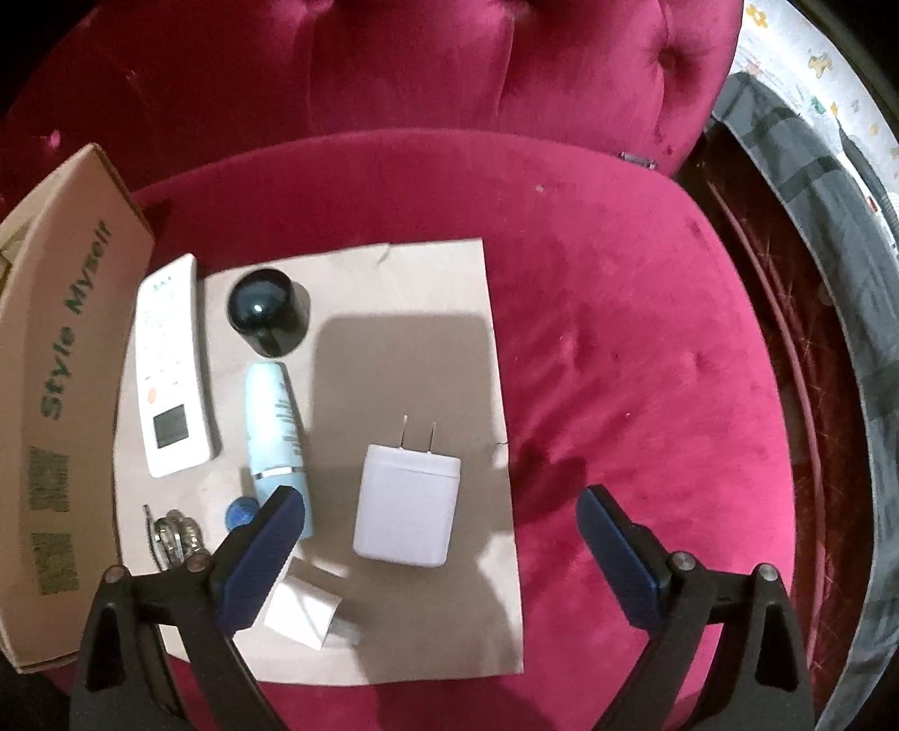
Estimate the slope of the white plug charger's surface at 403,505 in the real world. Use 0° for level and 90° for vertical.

6°.

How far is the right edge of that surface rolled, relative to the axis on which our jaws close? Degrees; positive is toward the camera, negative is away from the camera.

-3

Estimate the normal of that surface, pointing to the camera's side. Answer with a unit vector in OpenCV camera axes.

[0.07, -0.26, -0.96]

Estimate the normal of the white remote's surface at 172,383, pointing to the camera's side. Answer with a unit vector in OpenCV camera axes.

[0.11, -0.26, -0.96]

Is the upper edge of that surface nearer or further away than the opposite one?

Further away.

